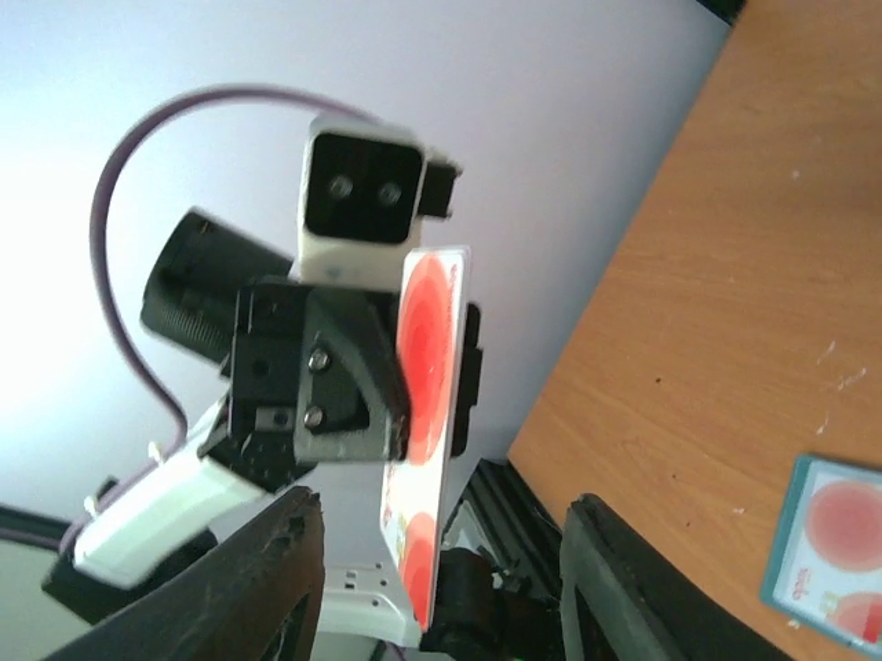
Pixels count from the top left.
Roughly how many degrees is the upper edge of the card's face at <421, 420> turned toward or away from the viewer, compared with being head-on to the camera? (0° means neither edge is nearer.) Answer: 3 degrees away
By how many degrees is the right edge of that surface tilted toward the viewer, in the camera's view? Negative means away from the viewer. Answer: 72
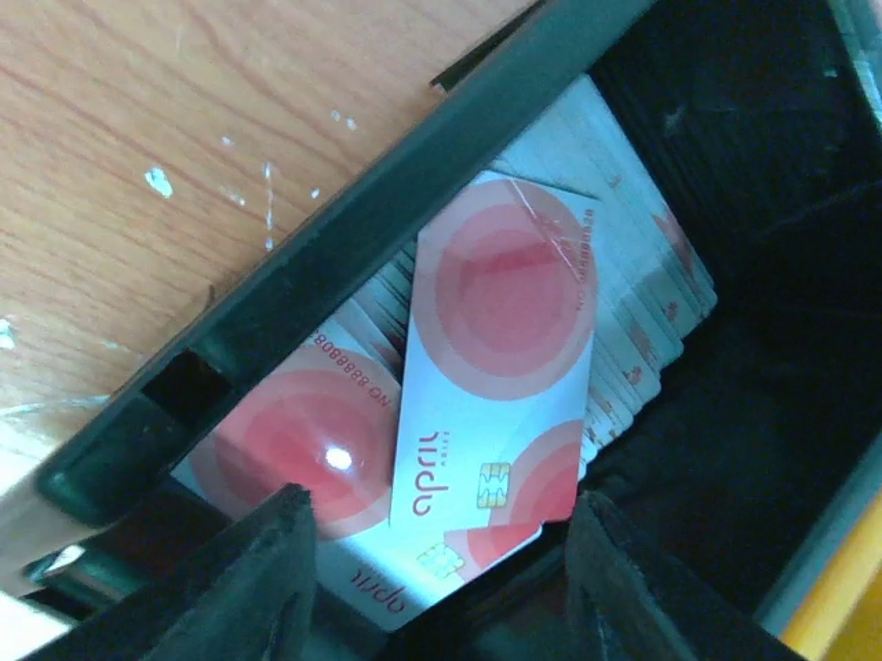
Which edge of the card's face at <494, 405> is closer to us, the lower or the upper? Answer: Upper
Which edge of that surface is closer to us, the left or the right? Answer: Left
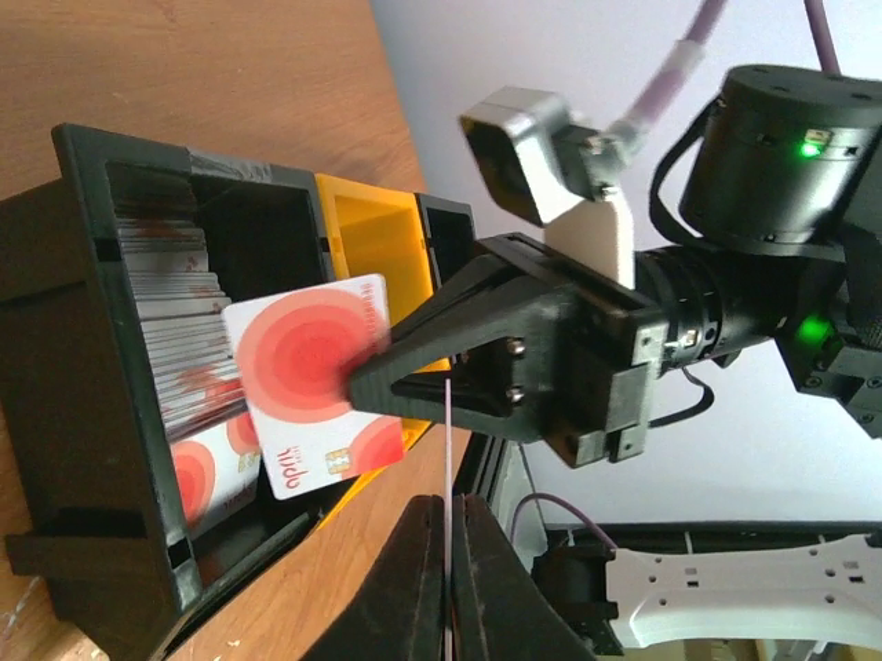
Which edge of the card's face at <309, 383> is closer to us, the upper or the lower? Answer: Upper
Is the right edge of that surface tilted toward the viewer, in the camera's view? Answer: No
